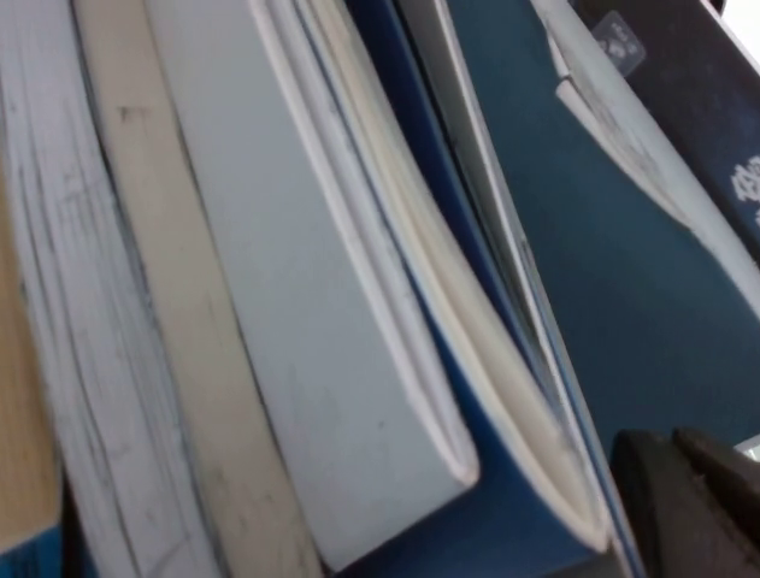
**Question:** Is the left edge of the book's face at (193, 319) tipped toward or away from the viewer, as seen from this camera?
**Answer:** Toward

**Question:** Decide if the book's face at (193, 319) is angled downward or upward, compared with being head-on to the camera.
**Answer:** Up

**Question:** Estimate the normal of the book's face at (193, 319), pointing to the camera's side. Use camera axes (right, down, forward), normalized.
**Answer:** x=0.40, y=-0.51, z=-0.76

